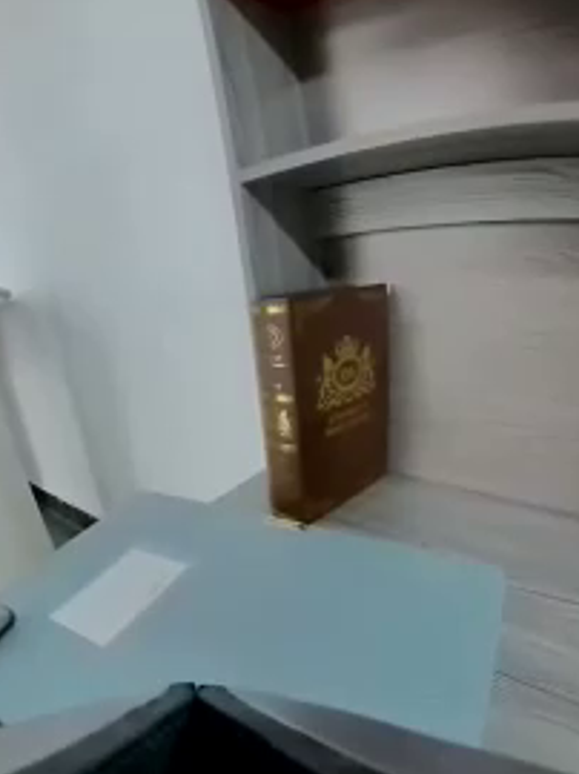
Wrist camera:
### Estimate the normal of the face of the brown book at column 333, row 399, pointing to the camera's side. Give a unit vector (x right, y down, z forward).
x=0.72, y=0.12, z=-0.68

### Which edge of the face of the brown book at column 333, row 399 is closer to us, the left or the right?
the left edge

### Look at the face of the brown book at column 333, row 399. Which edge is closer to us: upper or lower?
the upper edge

